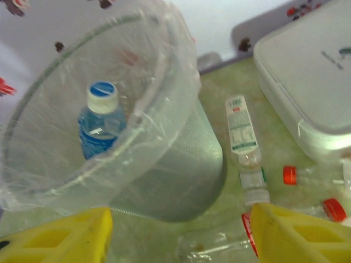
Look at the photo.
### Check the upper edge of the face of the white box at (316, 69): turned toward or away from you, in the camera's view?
Away.

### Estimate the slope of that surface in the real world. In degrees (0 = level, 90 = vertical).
1 degree.

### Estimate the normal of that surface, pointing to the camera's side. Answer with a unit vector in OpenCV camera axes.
[-0.45, -0.48, -0.75]

